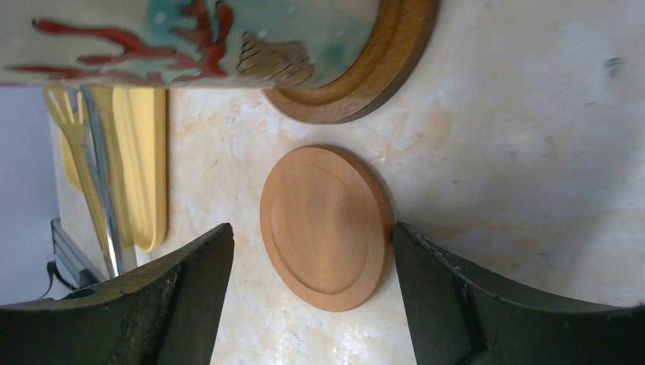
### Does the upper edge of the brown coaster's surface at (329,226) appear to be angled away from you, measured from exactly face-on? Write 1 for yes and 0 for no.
0

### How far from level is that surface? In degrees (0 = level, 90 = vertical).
1 degree

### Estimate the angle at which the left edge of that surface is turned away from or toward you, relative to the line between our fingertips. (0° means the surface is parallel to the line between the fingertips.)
Away by 39 degrees

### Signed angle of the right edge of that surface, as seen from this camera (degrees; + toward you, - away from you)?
39

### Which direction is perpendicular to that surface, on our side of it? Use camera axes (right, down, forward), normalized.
[-0.63, 0.12, -0.77]

